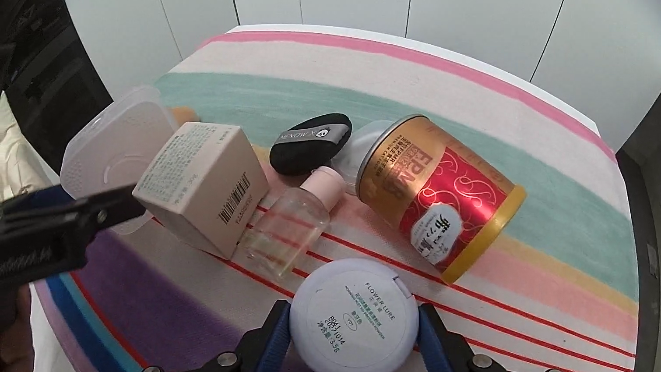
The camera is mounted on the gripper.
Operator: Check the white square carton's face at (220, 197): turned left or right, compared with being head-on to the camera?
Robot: Right
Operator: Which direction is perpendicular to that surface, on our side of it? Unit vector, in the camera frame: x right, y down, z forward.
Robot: (0.92, 0.23, -0.32)
